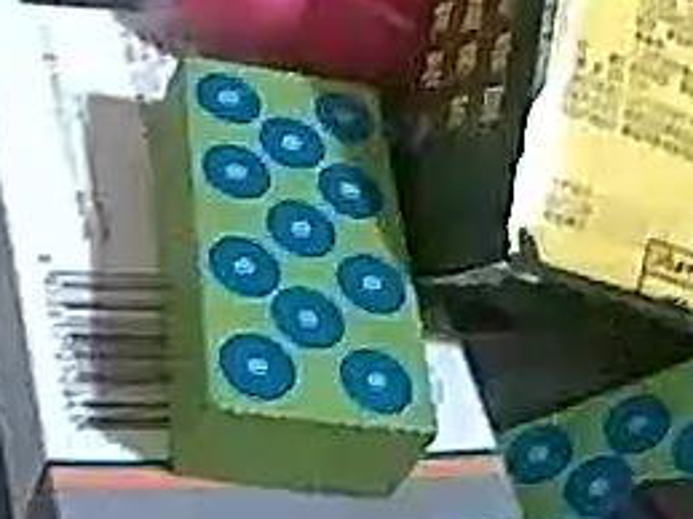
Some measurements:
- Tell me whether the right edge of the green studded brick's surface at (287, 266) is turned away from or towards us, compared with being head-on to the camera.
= Away from us.
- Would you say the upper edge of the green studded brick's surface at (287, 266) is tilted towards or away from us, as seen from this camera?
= Away from us.
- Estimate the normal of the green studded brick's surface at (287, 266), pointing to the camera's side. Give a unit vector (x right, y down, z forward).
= (0.36, -0.63, -0.69)
